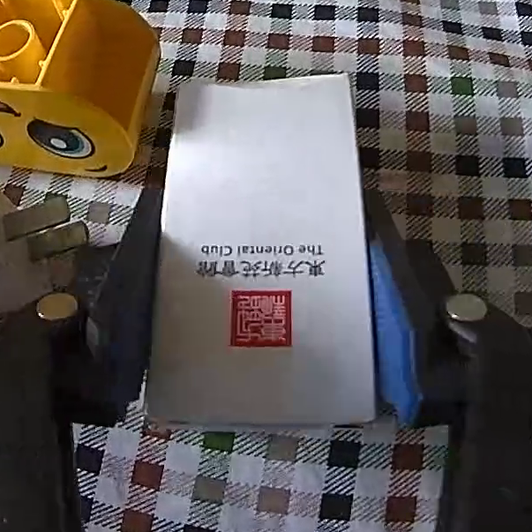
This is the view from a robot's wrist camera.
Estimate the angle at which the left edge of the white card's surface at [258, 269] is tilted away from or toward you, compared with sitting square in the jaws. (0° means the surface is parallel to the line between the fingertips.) 4° away
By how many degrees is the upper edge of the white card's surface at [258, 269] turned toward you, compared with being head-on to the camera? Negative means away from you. -16
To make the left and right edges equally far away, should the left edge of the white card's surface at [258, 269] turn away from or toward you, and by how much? turn it 3° toward me
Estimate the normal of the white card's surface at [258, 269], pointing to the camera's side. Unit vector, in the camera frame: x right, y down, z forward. [-0.04, -0.29, -0.96]
